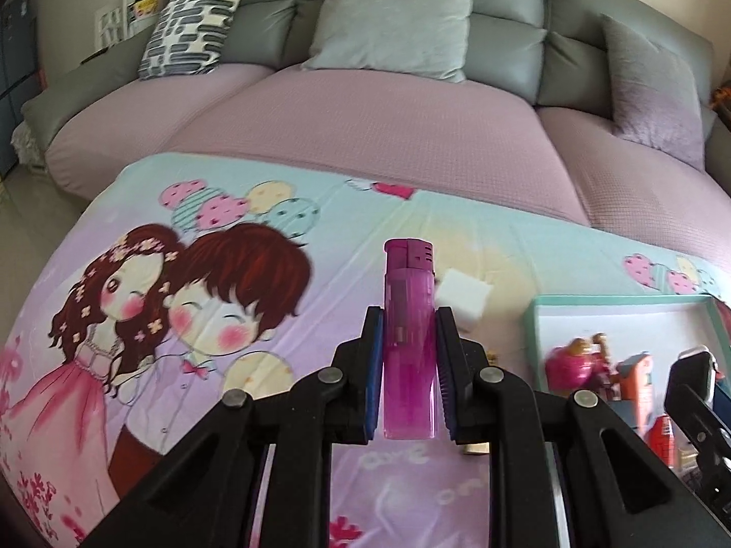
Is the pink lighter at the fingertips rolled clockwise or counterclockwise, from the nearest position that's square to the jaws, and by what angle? 0°.
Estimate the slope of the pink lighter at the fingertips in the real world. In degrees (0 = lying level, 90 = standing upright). 24°.
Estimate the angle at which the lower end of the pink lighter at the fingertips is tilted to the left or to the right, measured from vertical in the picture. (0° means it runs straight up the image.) 0°.
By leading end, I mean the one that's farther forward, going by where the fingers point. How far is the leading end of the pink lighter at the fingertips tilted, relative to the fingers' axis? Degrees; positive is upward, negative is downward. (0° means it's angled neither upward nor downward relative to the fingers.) 54
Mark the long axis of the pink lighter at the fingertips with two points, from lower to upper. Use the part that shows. (410, 439) and (409, 238)
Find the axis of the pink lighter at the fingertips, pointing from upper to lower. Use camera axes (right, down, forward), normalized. x=-0.04, y=0.97, z=-0.23
